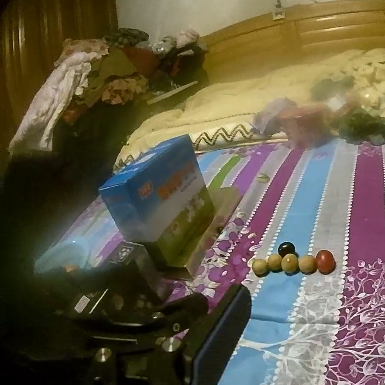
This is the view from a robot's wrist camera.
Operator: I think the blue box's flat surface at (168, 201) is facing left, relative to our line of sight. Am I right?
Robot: no
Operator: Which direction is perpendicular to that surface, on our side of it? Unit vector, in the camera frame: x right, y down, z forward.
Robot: (0.76, -0.08, -0.64)
